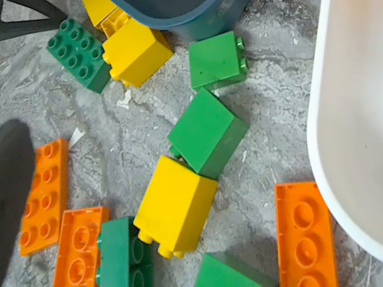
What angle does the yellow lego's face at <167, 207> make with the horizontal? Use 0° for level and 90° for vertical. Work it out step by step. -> Normal (right, down, forward): x=-0.43, y=-0.15, z=-0.89
Up: x=-0.42, y=-0.17, z=-0.89
Result: 1°.
